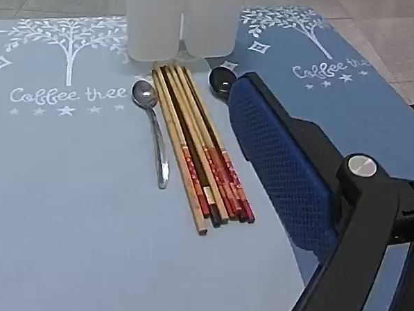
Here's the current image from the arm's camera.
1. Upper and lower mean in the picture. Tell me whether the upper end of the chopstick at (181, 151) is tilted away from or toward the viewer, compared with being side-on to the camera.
away from the viewer
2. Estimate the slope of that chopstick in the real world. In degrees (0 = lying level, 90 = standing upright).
0 deg
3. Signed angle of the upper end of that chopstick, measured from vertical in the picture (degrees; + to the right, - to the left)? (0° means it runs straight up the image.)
-17
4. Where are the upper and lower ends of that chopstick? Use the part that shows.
(154, 67) and (205, 234)
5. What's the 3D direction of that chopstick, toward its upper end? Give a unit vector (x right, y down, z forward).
[-0.28, -0.71, 0.65]
